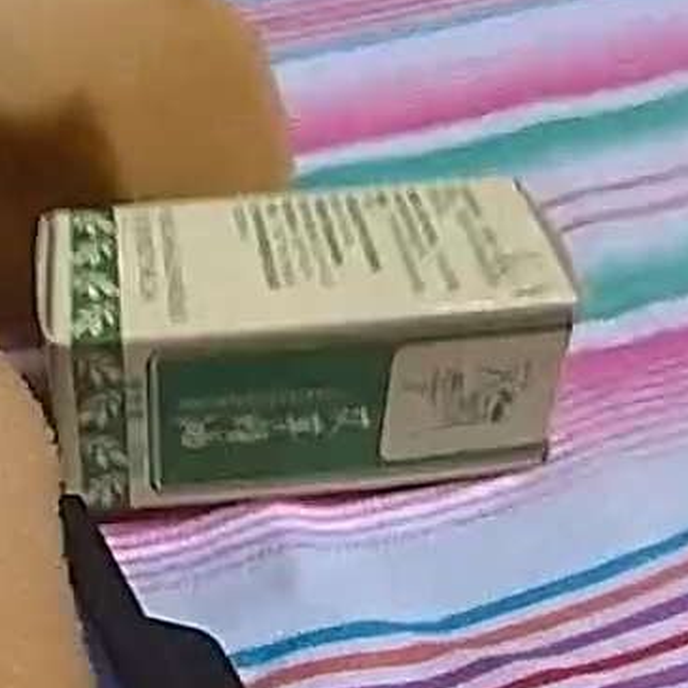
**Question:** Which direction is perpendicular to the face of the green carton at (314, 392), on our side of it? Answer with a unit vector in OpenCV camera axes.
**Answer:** [0.18, 0.61, -0.77]

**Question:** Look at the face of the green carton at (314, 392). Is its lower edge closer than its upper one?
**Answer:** no

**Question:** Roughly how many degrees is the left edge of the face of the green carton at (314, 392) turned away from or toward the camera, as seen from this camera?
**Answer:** toward the camera by 11°

